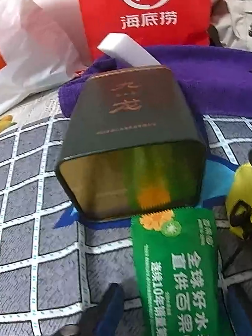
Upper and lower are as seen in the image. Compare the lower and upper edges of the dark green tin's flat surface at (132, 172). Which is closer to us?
Upper.
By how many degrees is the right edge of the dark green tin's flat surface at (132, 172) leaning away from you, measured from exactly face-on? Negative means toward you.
3
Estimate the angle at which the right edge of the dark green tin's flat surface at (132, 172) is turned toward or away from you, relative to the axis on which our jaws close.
Away by 9 deg.
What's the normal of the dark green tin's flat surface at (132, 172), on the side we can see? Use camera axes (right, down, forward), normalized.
x=0.02, y=0.71, z=-0.70
